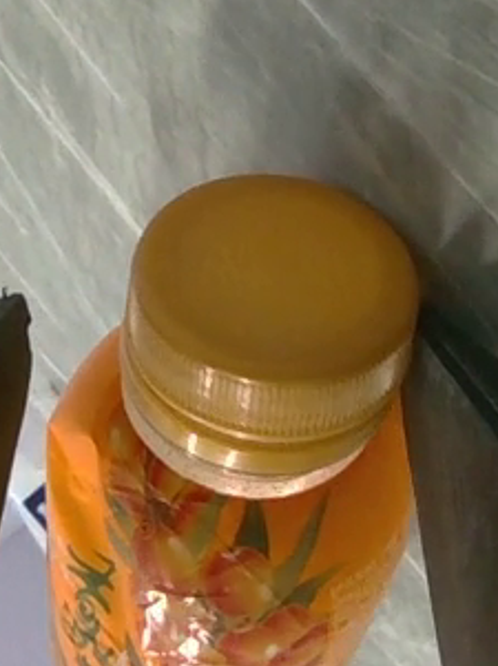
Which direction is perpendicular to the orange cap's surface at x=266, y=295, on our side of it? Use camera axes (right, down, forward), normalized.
[0.06, -0.49, -0.87]

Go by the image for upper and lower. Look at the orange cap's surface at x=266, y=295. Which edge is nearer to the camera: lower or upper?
lower

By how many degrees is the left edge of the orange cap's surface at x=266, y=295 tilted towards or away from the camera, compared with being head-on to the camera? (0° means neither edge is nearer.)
towards by 5 degrees

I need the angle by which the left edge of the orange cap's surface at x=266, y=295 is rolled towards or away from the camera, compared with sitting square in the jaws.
towards by 4 degrees

